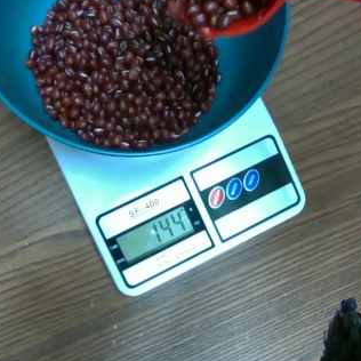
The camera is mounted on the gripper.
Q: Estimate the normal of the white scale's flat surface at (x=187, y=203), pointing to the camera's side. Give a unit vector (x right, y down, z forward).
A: (0.19, -0.03, -0.98)
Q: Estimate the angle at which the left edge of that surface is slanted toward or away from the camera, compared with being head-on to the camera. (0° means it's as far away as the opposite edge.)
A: toward by 12 degrees
